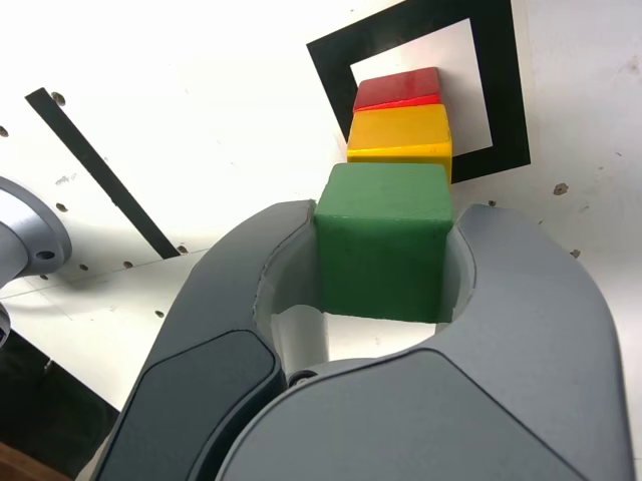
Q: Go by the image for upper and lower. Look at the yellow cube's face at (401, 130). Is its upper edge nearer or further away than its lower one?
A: Further away
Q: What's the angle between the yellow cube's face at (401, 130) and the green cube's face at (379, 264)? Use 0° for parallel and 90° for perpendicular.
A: 77 deg
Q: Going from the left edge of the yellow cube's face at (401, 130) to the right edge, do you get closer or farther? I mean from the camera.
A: Closer
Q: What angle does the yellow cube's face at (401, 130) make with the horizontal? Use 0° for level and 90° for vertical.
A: 88 deg
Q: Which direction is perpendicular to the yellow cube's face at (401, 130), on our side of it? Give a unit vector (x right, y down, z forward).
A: (-0.20, -0.75, -0.63)
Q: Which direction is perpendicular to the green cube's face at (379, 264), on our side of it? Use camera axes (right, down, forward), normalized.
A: (-0.23, 0.48, -0.85)
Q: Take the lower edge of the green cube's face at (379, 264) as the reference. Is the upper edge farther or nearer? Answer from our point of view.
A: Nearer
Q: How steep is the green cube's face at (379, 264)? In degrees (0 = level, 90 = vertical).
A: 11 deg
